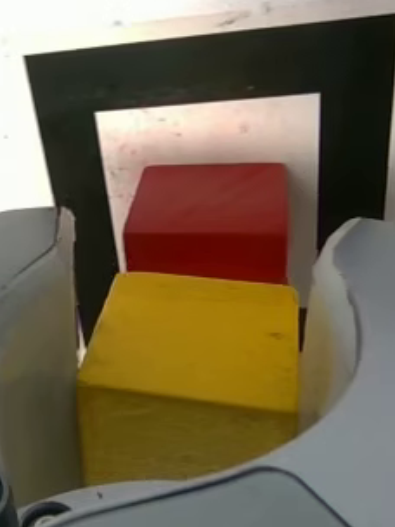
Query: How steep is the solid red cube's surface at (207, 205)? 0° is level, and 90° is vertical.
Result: 90 deg.
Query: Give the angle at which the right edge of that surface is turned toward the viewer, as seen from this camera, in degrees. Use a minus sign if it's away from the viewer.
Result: 3
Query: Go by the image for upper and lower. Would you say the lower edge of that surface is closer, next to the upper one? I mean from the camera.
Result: Yes.
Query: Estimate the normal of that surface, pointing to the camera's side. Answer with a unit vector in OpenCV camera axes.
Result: [-0.03, -0.84, -0.55]
